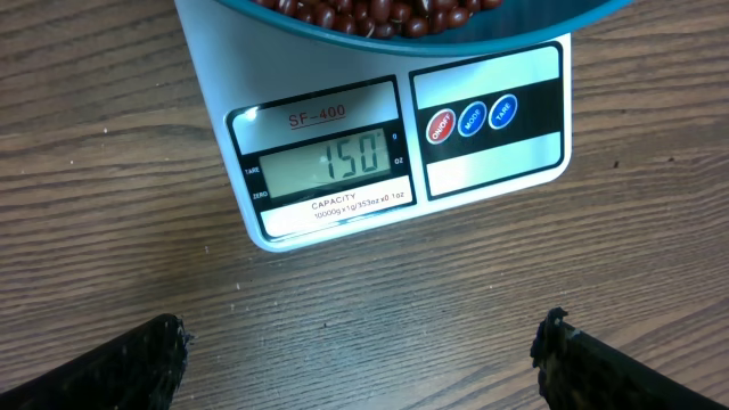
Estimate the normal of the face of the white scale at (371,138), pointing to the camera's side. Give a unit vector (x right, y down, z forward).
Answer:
(0.16, 0.29, -0.94)
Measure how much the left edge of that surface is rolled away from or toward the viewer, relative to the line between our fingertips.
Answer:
10° toward the viewer.
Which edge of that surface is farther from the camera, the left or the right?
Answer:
The right edge.
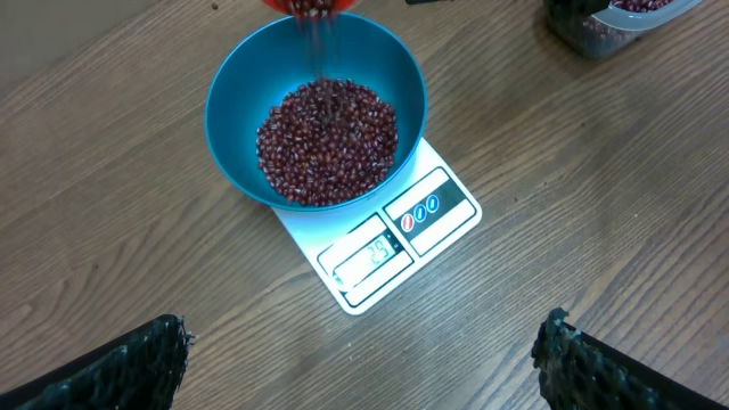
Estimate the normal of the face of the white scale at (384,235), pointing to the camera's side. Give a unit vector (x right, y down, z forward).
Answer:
(-0.02, -0.20, -0.98)
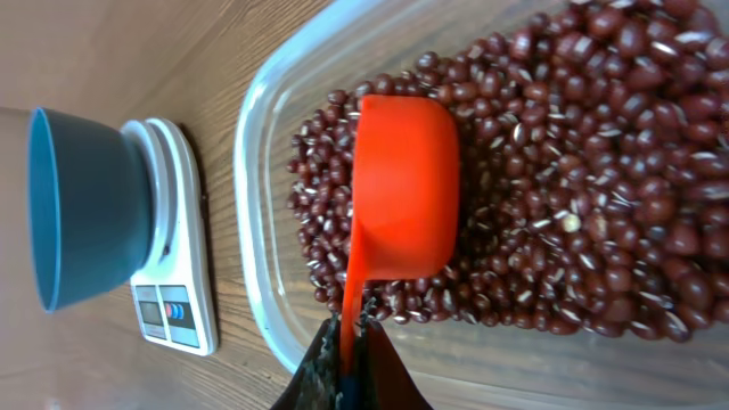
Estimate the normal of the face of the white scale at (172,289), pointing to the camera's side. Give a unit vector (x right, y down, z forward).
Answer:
(-0.64, 0.09, -0.76)
